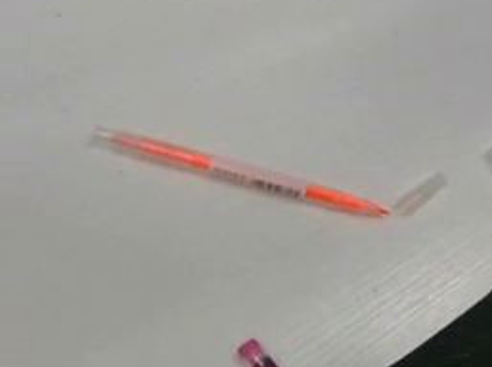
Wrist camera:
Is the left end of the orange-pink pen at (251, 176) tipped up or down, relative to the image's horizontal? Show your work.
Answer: Ends: left (94, 132); right (387, 214)
Result: up
